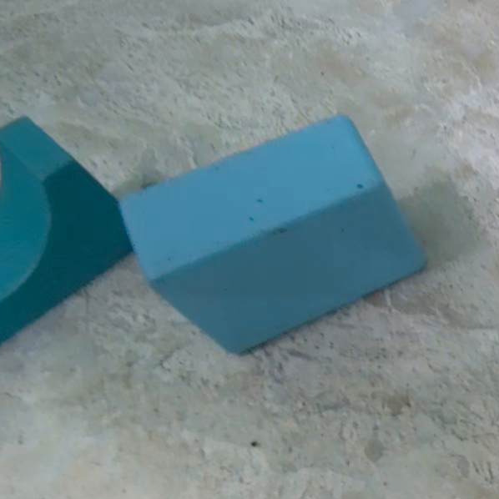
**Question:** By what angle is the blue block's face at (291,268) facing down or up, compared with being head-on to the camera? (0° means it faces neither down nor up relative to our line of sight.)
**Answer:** Down by 29°

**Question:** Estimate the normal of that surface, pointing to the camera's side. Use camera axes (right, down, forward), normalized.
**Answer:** [0.01, 0.46, -0.89]

